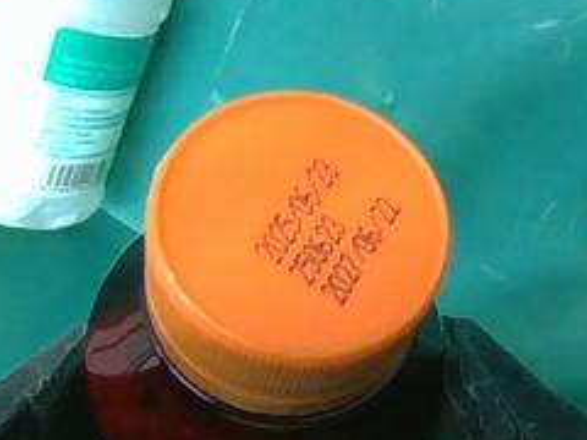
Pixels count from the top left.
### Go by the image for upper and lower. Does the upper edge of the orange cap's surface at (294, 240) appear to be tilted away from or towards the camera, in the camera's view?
Away.

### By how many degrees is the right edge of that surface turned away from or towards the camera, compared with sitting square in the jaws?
7° away.

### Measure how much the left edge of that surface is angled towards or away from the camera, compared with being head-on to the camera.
8° towards.

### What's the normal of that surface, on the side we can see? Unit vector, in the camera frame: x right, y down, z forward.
x=0.12, y=-0.46, z=-0.88

